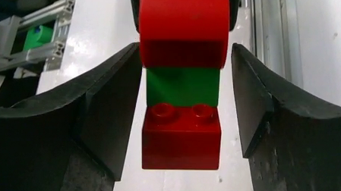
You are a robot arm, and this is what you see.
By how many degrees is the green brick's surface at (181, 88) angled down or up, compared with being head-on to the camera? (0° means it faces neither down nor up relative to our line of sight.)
down by 42°
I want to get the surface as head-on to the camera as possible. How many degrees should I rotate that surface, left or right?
turn it right by 5°
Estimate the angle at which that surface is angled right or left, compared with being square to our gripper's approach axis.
left by 1°
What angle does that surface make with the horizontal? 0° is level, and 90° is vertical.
61°
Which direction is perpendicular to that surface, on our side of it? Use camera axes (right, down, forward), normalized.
(-0.09, 0.69, -0.72)
